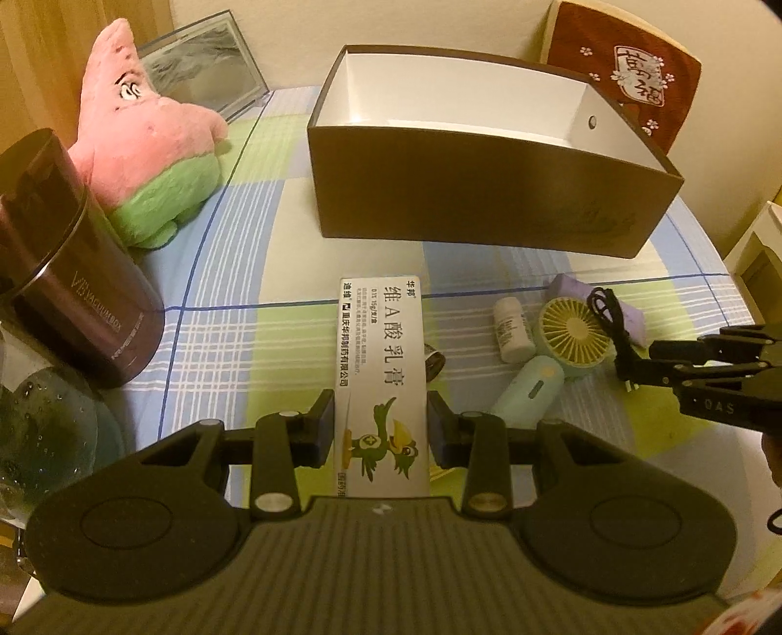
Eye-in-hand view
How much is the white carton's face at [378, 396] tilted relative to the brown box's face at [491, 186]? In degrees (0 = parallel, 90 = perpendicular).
88 deg.
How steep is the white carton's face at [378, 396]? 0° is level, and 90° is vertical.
4 deg.
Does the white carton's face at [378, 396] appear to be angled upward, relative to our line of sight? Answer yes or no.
Yes.
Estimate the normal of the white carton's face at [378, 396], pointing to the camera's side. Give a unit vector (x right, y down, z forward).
x=0.01, y=-0.48, z=-0.88
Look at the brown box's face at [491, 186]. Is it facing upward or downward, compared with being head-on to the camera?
Downward.
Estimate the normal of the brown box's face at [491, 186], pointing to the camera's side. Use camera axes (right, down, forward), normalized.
x=-0.02, y=0.86, z=-0.51
